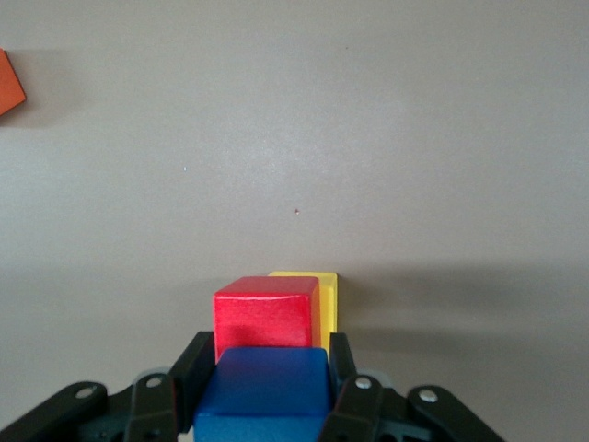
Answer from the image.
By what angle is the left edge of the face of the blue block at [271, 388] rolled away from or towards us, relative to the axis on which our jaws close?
1 deg away

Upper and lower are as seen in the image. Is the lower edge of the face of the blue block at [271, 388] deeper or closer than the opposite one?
Closer

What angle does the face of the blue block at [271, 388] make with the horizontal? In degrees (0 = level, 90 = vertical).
83 deg

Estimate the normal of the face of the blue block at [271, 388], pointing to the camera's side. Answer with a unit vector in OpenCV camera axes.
x=-0.04, y=-0.99, z=-0.15

